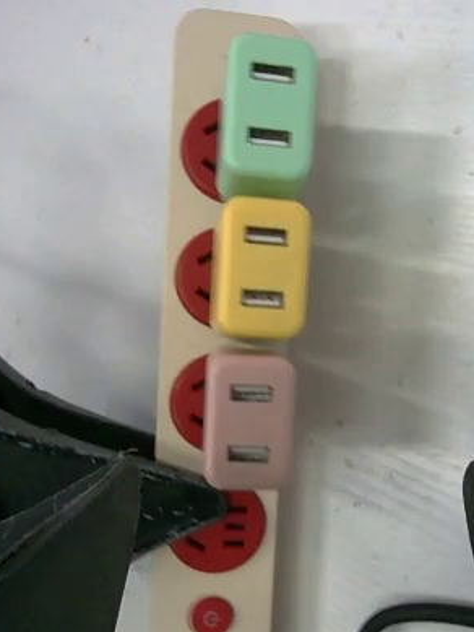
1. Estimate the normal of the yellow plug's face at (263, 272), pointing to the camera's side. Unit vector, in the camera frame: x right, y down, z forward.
[-0.01, -0.02, -1.00]
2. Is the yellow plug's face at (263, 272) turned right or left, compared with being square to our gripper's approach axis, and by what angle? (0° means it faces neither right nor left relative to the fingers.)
Right by 8 deg
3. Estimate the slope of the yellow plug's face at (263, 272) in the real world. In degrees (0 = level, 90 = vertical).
40 deg
